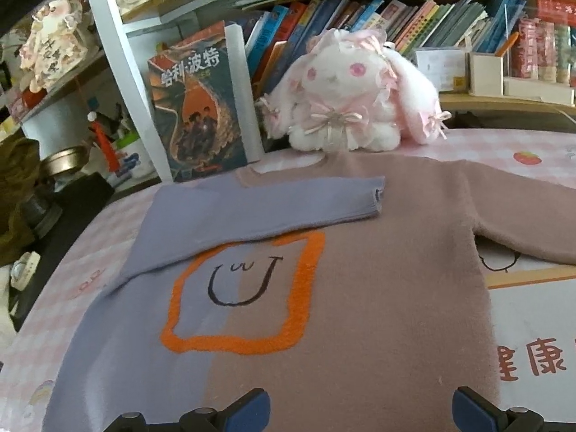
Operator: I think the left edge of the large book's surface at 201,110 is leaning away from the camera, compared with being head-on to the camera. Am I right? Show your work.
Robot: Normal (right, down, forward): (-0.45, 0.36, -0.82)
Result: Yes.
